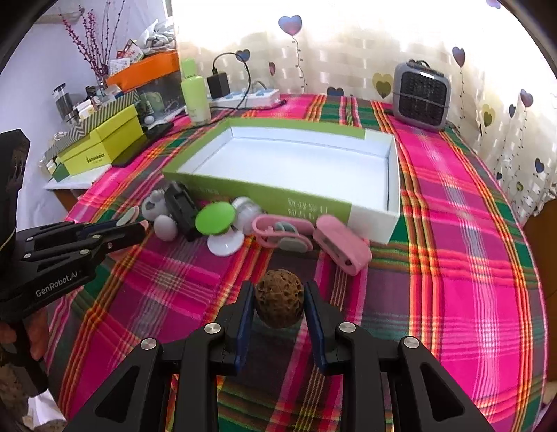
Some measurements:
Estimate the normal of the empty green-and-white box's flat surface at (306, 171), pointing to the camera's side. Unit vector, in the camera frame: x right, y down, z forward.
(-0.10, -0.68, -0.72)
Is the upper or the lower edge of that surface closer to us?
the lower edge
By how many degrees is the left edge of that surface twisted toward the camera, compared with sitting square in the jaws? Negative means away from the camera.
-6
